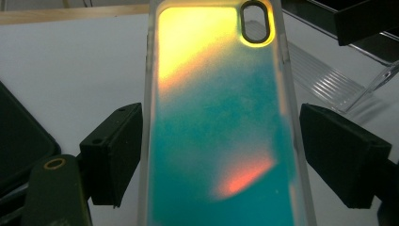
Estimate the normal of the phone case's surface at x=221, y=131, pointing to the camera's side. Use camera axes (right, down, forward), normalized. x=0.00, y=-0.28, z=-0.96
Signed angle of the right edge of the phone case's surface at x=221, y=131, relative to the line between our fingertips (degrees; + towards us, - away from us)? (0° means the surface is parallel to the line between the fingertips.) 0
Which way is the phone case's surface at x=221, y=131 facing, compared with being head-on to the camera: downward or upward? Upward.
